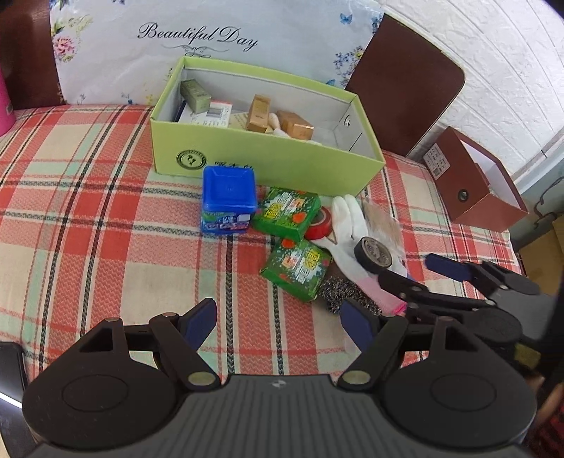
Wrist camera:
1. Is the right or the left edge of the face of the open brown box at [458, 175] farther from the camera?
the left edge
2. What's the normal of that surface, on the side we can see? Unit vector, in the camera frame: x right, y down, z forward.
(-0.94, -0.06, -0.33)
